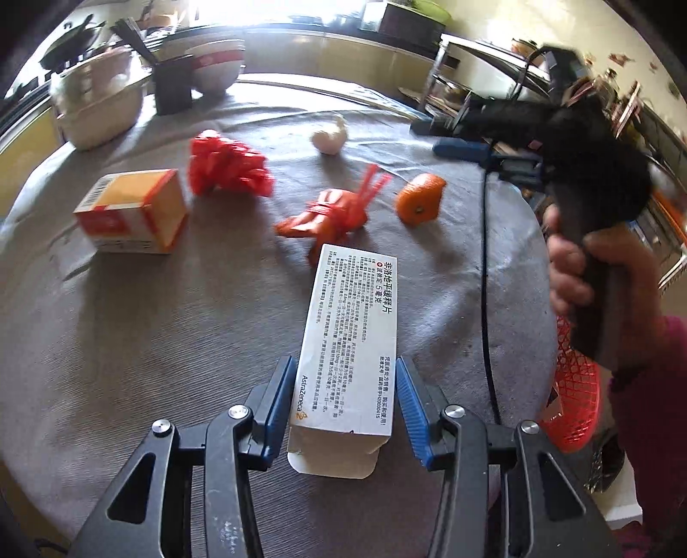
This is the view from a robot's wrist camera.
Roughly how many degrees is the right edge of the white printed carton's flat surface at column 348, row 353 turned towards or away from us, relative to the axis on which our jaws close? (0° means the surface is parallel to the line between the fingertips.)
away by 6 deg
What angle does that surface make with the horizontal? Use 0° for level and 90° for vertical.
7 deg
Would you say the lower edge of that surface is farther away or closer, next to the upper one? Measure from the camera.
closer
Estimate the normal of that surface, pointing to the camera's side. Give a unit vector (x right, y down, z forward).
(0.12, -0.64, -0.76)
